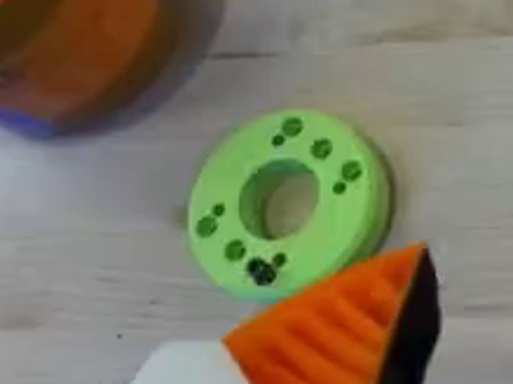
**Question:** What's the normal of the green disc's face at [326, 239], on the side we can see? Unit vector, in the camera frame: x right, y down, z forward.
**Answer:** [-0.49, -0.30, -0.82]

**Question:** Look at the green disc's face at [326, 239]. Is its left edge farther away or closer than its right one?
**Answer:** Farther away

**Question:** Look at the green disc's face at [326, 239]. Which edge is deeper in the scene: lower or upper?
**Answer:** The upper edge

